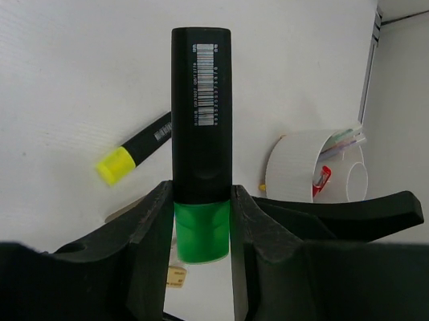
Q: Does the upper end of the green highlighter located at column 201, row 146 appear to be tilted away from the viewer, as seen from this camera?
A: no
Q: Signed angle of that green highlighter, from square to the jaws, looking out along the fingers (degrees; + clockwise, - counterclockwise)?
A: -1
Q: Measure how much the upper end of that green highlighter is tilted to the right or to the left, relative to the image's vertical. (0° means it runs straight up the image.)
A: left by 1°
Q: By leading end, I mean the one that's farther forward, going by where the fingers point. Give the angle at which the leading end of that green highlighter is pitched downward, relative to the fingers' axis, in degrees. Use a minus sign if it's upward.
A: -54
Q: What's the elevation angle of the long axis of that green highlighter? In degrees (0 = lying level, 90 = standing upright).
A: 7°
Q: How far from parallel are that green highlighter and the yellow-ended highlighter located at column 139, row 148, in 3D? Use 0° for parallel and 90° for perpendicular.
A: 64°
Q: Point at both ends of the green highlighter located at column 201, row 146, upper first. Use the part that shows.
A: column 200, row 27 and column 203, row 262
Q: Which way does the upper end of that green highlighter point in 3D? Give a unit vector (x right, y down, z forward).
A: (0.00, -0.96, -0.27)
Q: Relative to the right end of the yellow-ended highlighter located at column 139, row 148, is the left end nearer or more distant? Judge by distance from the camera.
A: nearer
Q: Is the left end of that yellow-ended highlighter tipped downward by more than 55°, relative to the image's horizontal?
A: no
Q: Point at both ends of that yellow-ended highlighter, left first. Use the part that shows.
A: column 102, row 177 and column 176, row 119
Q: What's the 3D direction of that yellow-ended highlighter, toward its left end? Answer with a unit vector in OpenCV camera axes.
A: (-0.61, 0.60, -0.52)
